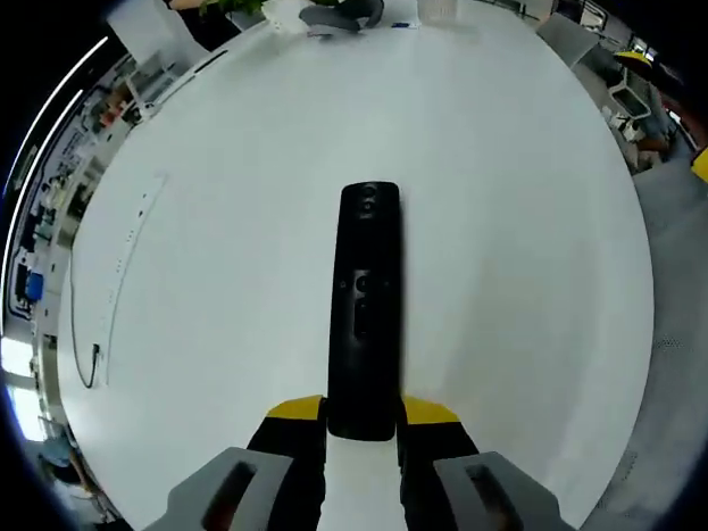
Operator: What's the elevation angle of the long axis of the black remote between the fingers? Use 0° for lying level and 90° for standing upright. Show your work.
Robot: Ends: lower column 358, row 440; upper column 371, row 181
Axis, upper to lower (right, down, forward): [-0.06, 0.96, -0.29]
Up: [-0.17, -0.30, -0.94]
Result: 0°
